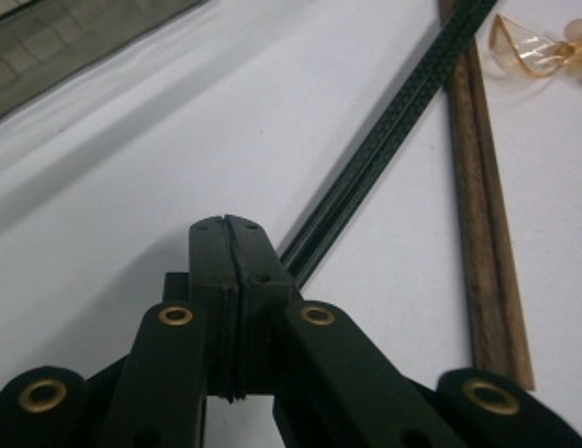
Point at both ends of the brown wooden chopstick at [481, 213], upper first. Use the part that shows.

[457, 48] and [506, 386]

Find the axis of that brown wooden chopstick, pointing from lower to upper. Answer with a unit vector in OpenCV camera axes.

[0.07, -0.89, 0.46]

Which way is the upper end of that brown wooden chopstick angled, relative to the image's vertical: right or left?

Left.

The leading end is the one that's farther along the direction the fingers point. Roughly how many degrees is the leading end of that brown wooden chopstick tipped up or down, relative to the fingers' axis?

Up by 47 degrees.

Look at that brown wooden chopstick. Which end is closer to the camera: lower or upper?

Lower.

